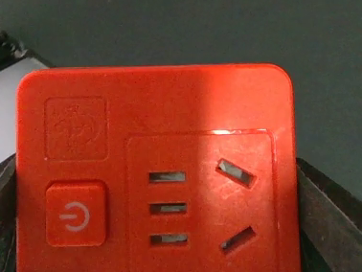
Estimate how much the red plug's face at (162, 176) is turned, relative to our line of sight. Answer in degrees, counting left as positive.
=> -1
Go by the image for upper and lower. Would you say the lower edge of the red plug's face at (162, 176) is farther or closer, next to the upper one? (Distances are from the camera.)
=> farther
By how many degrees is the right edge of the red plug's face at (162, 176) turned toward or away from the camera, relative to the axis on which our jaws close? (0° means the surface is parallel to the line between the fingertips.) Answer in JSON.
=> {"direction": "away", "degrees": 1}
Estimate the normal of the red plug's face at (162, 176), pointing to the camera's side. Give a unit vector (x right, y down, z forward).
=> x=0.07, y=0.21, z=-0.97
